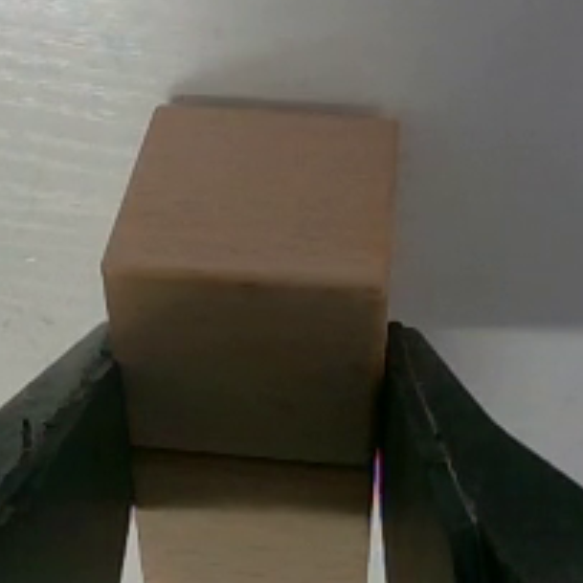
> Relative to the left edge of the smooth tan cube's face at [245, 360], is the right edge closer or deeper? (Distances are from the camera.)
Closer
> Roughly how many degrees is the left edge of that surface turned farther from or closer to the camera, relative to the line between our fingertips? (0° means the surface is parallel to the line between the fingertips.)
Farther by 5°
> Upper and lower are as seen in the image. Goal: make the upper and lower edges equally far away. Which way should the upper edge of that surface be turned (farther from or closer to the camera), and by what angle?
Turn it farther from the camera by 45°
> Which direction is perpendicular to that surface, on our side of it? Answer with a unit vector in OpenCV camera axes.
(-0.10, 0.66, -0.75)
